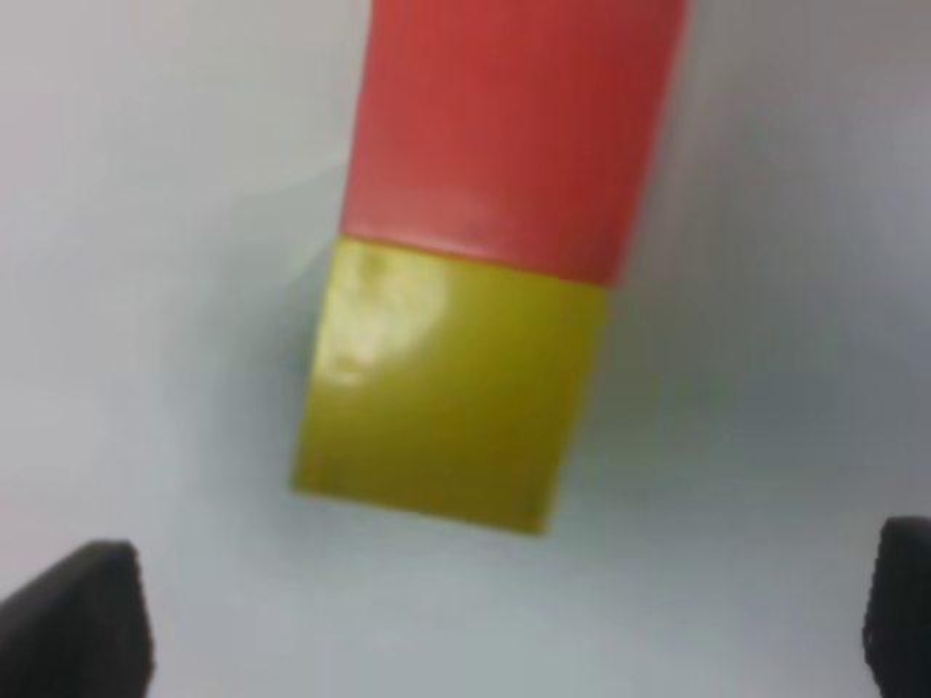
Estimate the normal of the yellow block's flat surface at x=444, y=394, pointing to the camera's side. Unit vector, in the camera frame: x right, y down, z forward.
[-0.08, 0.13, -0.99]

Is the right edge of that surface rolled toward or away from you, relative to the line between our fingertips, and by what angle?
Toward by 5 degrees.

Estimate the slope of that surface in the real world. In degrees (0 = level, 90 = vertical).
4 degrees.

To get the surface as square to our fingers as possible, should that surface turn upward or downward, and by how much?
Turn it down by 15 degrees.

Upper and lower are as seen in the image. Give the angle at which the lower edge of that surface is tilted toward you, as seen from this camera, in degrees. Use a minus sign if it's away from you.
-11

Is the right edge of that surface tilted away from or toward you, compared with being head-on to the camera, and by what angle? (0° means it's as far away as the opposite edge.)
Toward by 6 degrees.

